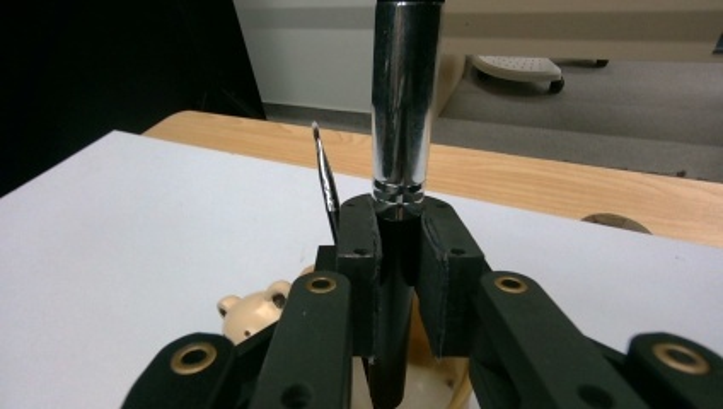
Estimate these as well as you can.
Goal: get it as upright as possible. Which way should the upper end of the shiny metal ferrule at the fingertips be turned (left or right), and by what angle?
Turn it left by 6°.

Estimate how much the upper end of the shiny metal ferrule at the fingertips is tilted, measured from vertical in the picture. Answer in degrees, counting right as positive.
2

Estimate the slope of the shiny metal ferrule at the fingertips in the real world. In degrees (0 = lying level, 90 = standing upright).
75°.

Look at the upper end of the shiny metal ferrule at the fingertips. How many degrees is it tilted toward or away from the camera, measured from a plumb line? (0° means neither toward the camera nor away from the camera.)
Away by 13°.

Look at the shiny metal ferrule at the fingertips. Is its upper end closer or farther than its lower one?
Closer.

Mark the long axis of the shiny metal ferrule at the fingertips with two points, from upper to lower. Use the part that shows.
[407, 2] and [399, 214]

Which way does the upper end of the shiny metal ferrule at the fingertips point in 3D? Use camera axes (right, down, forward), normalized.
x=-0.01, y=-0.88, z=-0.47

